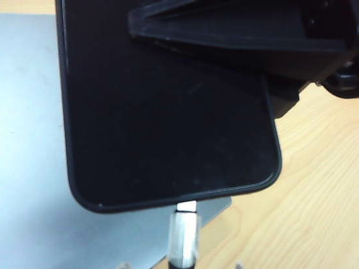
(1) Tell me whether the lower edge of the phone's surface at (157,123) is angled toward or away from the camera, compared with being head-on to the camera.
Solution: toward
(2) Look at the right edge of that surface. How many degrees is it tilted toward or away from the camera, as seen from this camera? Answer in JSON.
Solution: {"direction": "away", "degrees": 1}
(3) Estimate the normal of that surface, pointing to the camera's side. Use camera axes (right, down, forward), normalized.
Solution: [0.09, -0.29, -0.95]
